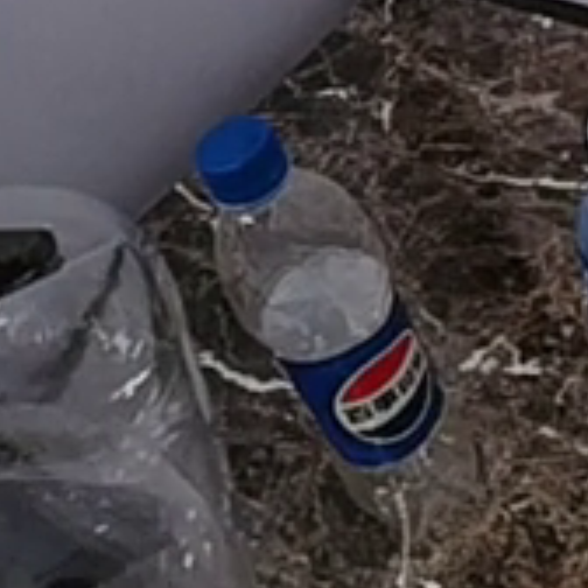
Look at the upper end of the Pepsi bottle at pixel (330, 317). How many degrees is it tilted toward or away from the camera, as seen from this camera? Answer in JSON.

{"direction": "toward", "degrees": 41}

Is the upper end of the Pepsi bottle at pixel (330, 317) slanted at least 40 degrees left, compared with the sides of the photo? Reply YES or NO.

NO

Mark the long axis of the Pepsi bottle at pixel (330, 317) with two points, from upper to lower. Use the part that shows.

(224, 123) and (432, 512)

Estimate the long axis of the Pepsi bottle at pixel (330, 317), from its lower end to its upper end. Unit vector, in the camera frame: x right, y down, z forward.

x=-0.39, y=-0.69, z=-0.61

